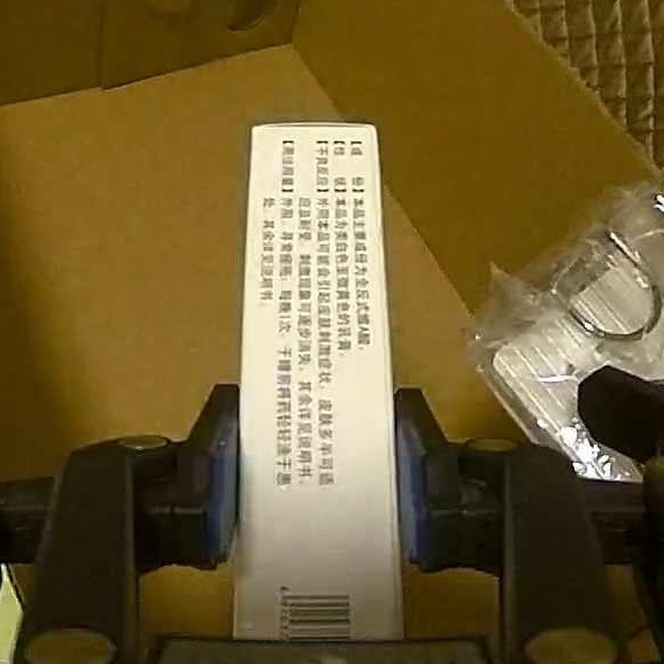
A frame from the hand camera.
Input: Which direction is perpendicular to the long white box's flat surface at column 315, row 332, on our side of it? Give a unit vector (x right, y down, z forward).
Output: x=-0.02, y=-0.46, z=-0.89
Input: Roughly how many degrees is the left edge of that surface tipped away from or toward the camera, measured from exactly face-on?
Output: 2° away
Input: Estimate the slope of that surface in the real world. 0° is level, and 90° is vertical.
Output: 14°
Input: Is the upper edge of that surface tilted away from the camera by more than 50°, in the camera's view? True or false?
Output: false
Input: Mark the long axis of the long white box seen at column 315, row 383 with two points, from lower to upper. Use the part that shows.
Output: column 318, row 640 and column 313, row 123
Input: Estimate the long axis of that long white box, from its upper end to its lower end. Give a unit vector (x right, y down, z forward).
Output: x=0.02, y=0.89, z=-0.45
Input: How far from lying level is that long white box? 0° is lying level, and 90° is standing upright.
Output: 3°
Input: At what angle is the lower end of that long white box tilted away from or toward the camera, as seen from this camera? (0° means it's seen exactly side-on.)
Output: 26° toward
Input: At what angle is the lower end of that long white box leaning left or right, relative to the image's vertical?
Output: 1° right
